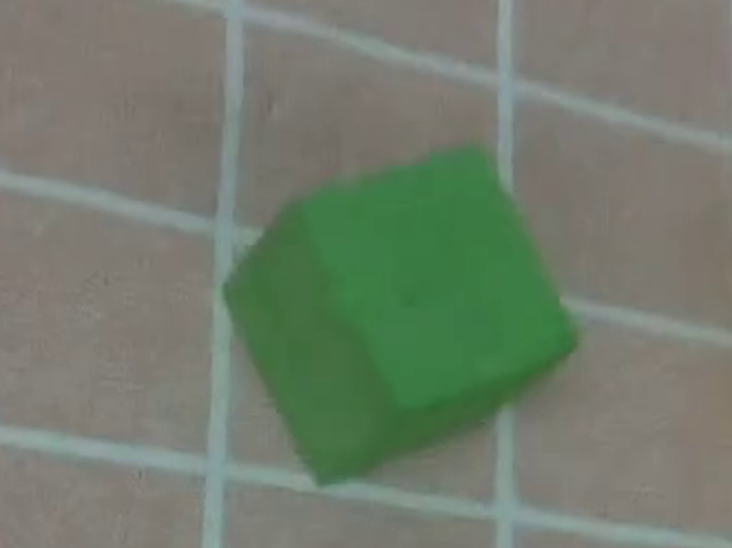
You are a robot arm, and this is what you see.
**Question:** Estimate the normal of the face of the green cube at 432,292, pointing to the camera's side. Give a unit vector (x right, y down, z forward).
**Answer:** (0.38, -0.41, -0.83)

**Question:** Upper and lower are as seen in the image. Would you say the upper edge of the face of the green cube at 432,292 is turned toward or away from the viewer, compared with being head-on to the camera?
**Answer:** away

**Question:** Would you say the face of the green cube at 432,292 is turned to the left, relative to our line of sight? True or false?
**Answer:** false

